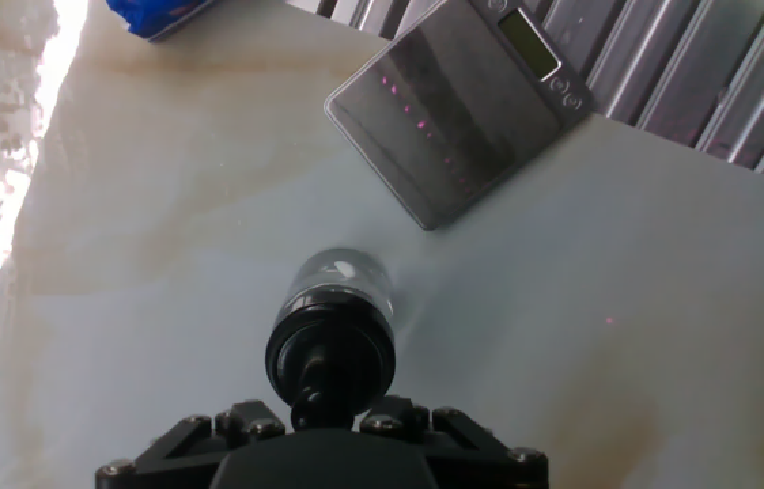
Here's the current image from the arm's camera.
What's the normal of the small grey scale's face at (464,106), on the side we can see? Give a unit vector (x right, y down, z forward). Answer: (0.02, 0.21, -0.98)
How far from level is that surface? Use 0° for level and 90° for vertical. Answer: 1°
